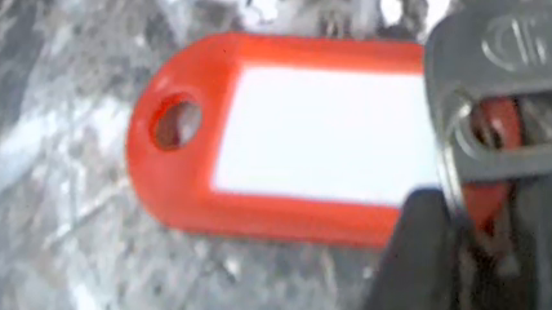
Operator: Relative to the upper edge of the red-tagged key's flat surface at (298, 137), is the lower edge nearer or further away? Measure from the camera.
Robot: nearer
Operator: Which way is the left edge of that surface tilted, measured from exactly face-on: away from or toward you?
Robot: away from me
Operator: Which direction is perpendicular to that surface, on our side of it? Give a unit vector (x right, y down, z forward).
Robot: x=-0.31, y=-0.28, z=-0.91
